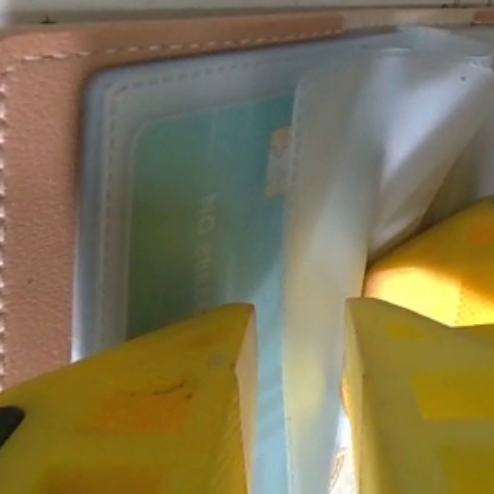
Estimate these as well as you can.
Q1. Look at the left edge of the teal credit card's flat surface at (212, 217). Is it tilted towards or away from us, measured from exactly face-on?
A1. Towards us

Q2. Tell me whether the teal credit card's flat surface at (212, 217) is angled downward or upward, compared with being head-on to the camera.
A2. Downward

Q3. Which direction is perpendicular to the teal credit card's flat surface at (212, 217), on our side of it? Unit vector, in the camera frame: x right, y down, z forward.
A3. (0.66, 0.39, -0.64)

